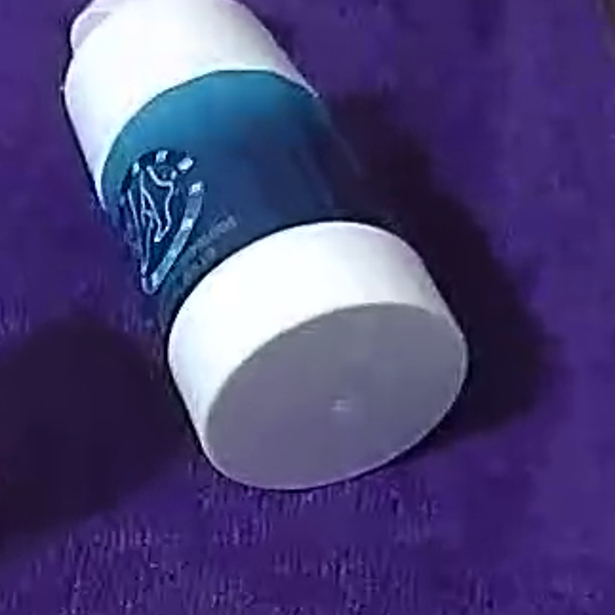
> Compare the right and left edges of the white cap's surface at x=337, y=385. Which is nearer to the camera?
The left edge
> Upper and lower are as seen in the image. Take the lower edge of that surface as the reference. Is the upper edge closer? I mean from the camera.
Yes
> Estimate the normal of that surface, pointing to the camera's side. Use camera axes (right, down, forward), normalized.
[0.32, 0.67, -0.67]
